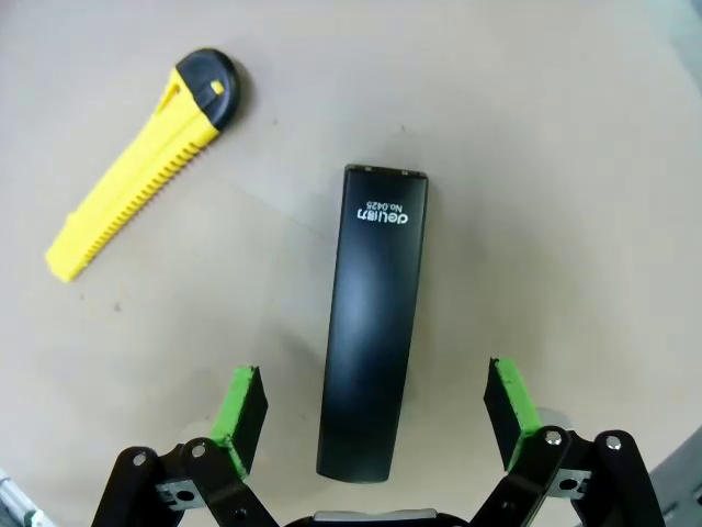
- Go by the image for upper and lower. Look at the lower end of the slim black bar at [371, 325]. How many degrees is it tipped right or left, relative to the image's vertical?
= 7° left.
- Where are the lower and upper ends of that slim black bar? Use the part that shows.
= [351, 481] and [388, 168]
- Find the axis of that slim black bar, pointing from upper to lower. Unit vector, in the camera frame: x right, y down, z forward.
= [-0.11, 0.99, 0.06]
